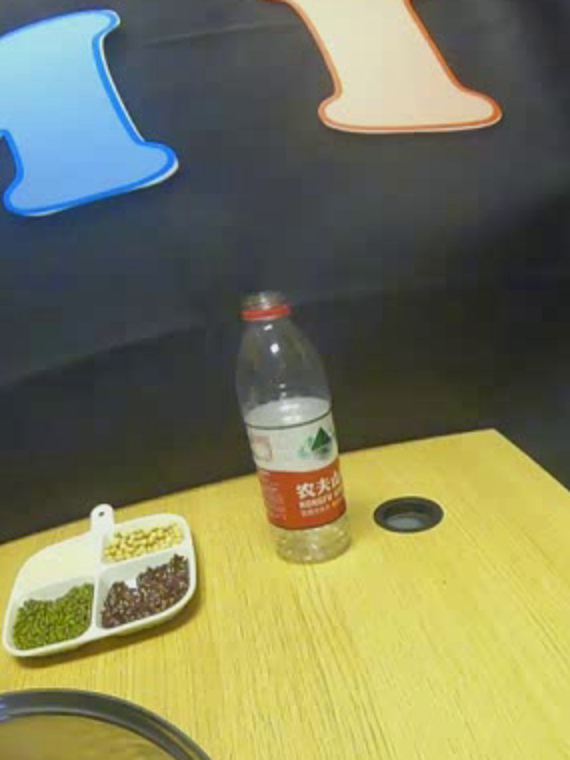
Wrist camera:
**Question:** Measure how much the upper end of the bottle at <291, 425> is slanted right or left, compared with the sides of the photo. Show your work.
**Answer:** Ends: upper <263, 292>; lower <316, 561>
Result: Left by 11°

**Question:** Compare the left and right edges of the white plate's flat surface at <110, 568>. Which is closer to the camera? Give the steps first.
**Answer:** Normal (right, down, forward): x=-0.20, y=-0.94, z=-0.29
Result: Right

